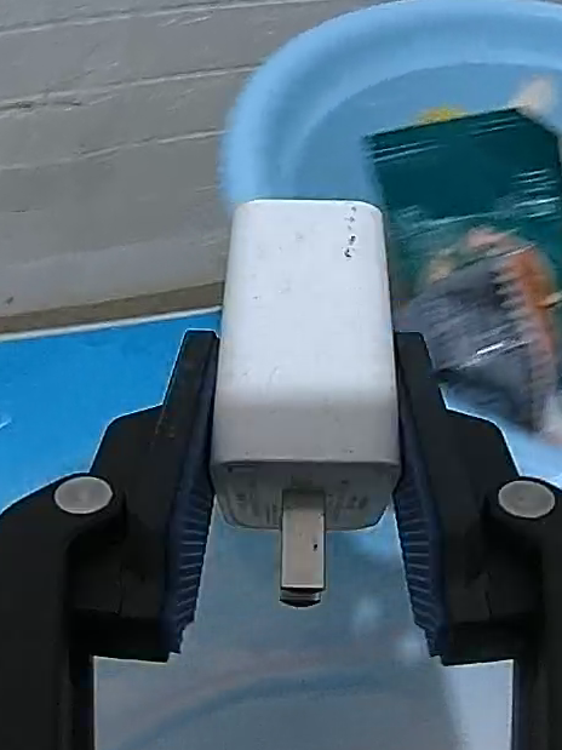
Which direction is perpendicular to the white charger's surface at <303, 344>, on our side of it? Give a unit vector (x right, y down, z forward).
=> x=0.07, y=-0.42, z=-0.90
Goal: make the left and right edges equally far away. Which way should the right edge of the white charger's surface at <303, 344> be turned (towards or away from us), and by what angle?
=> turn it towards us by 6 degrees
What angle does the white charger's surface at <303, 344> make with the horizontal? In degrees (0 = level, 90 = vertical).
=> 12 degrees
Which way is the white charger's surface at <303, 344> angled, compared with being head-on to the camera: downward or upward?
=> upward
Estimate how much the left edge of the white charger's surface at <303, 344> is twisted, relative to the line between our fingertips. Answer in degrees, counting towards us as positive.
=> 4
